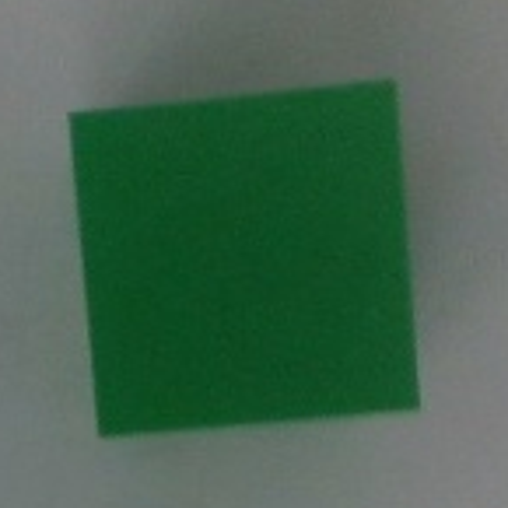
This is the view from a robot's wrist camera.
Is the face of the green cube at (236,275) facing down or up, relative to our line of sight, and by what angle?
2° up
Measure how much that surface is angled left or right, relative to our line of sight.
4° right
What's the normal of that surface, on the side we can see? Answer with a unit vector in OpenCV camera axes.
x=0.08, y=-0.04, z=-1.00
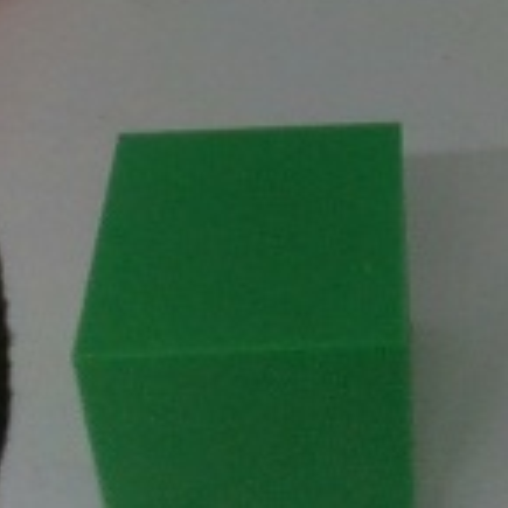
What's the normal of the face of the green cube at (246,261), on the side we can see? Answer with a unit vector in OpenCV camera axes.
x=-0.10, y=-0.69, z=-0.71
